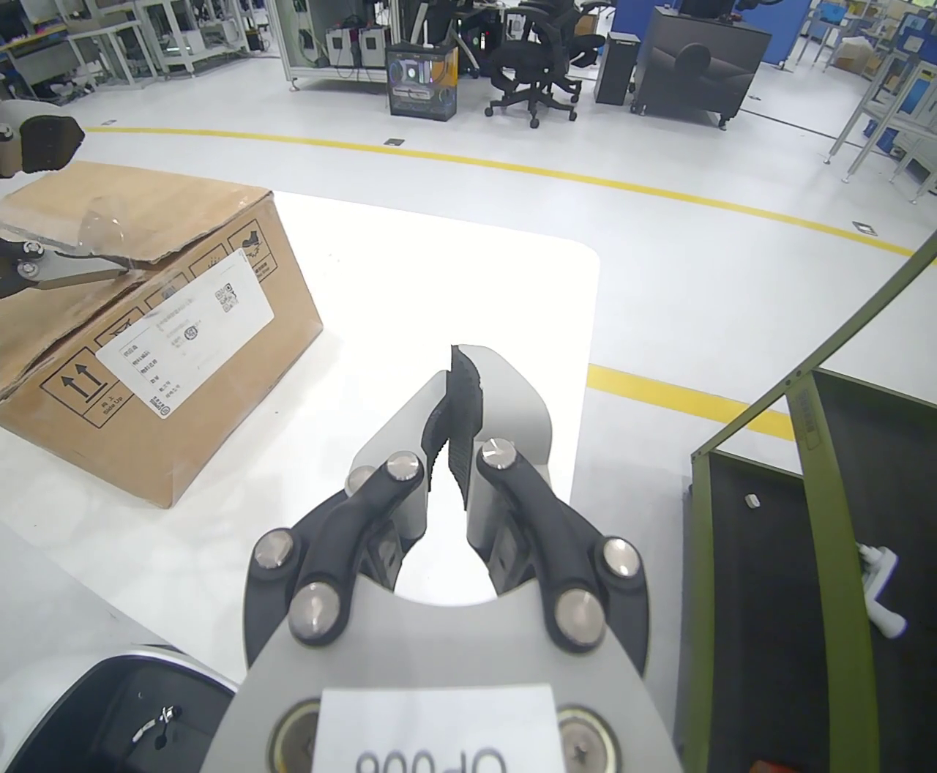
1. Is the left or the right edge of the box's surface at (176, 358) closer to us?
The left edge.
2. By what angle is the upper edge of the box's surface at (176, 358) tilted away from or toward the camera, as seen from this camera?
Toward the camera by 20°.
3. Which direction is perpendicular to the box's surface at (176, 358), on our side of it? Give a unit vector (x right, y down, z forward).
x=0.93, y=0.31, z=-0.19
